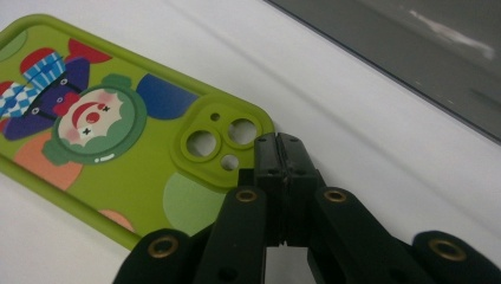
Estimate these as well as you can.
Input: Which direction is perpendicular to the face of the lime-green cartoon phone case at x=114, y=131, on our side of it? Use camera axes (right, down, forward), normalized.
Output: x=0.01, y=-0.38, z=-0.93
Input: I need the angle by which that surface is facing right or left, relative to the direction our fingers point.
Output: 0 deg
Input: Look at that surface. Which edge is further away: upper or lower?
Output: Upper
